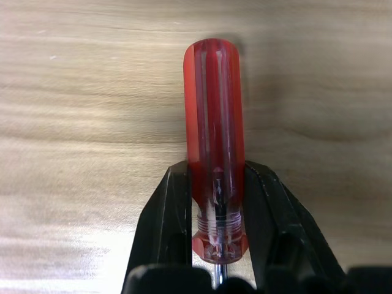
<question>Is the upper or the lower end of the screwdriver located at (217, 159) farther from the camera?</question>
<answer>Lower</answer>
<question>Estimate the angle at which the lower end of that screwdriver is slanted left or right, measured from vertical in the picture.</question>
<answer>3 degrees right</answer>
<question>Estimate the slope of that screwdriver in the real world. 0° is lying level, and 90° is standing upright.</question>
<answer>7 degrees</answer>
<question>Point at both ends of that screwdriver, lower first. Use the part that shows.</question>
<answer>(223, 286) and (210, 38)</answer>
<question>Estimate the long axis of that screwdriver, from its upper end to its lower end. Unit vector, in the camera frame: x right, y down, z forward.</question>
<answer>(0.06, 0.99, 0.09)</answer>
